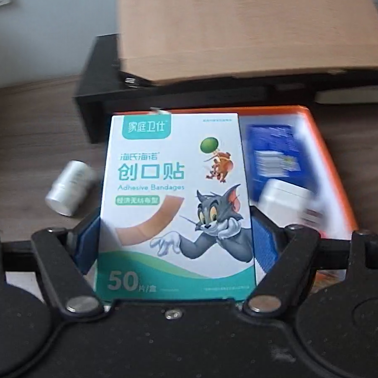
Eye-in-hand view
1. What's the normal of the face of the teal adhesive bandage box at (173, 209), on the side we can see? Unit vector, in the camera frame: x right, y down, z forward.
x=0.02, y=-0.42, z=-0.91
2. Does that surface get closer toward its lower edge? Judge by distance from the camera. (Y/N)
Y
